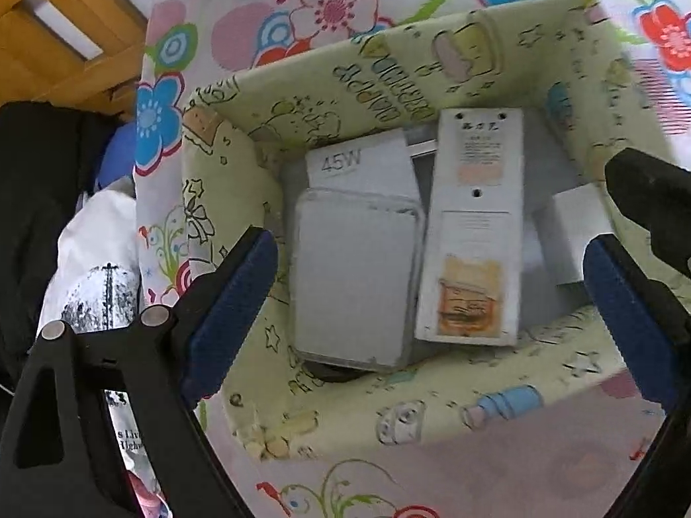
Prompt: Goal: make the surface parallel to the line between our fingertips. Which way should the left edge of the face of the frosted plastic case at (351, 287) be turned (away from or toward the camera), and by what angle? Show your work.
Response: Normal (right, down, forward): [-0.22, 0.20, -0.96]
Line between the fingertips: [0.98, 0.04, -0.18]
Result: Turn it toward the camera by 2°

